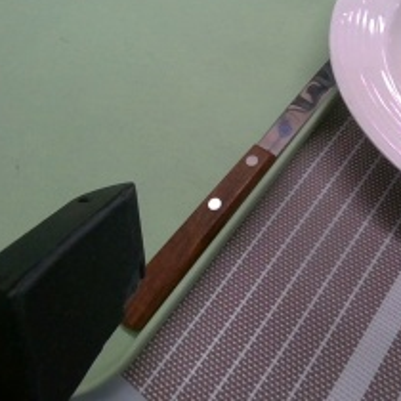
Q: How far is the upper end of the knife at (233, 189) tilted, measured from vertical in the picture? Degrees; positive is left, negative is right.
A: -40
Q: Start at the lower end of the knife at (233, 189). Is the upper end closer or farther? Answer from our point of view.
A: farther
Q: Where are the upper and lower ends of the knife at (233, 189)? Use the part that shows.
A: (334, 68) and (122, 324)
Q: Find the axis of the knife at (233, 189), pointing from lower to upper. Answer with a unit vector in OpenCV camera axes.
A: [0.63, -0.75, 0.20]
